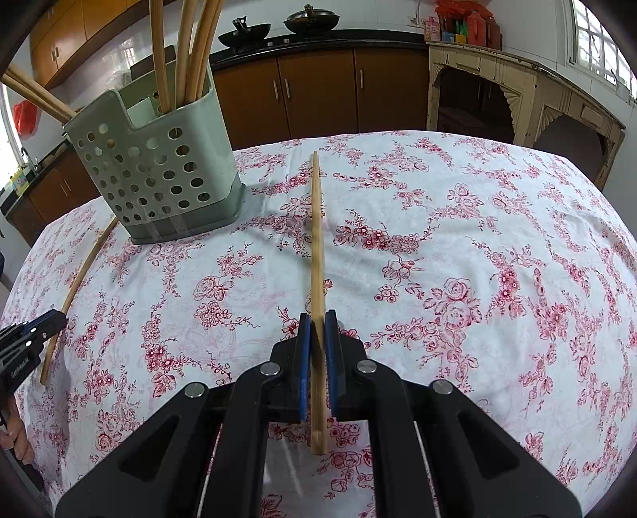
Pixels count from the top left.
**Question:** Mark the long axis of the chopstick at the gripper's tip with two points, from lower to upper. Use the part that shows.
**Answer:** (319, 454) and (316, 151)

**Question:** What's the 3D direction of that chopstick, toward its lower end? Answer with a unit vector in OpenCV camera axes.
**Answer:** x=0.01, y=0.77, z=-0.64

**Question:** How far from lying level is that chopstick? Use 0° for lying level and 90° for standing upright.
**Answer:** 0°

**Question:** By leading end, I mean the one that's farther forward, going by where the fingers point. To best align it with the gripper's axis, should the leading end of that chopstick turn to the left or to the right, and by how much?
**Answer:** turn it 1° right

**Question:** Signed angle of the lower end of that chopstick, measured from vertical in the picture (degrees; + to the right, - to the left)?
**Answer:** 1

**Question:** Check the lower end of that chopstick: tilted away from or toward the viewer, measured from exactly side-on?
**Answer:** toward

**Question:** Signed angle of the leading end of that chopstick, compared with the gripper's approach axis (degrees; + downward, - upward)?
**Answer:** -35

